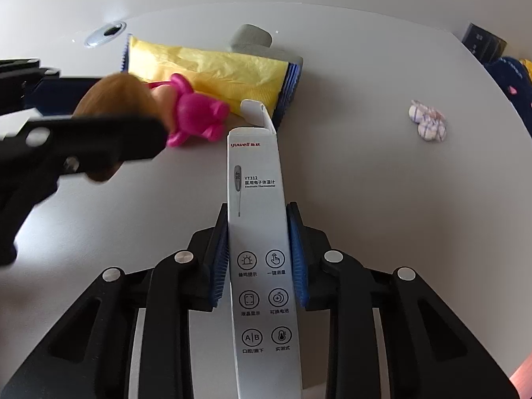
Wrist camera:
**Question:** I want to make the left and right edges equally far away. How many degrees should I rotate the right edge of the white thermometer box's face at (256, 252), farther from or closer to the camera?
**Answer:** 0 degrees

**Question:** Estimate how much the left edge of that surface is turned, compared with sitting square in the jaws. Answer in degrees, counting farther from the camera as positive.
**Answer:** -1

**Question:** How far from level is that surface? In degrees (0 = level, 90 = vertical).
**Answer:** 3 degrees

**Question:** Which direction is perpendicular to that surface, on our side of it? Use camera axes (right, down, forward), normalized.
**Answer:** [0.04, -0.33, -0.94]

